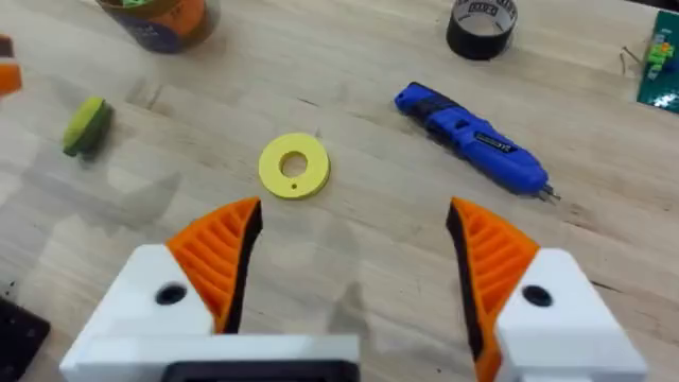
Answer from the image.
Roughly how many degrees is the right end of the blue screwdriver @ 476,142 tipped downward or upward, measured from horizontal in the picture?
36 degrees downward
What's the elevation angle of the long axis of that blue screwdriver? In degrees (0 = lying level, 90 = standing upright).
3 degrees
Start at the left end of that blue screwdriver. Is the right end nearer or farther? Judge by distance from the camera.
Nearer
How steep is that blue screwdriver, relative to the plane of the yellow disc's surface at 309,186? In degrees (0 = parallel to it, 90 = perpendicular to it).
2 degrees
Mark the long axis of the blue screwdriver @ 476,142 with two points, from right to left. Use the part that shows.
558,200 and 402,89
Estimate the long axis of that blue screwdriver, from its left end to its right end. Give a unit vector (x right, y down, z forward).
(0.70, 0.63, -0.33)
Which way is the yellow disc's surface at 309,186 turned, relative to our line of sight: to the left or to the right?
To the left
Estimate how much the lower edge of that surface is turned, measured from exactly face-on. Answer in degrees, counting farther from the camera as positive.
-20
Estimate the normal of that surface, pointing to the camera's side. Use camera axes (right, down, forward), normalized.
(-0.09, -0.33, -0.94)
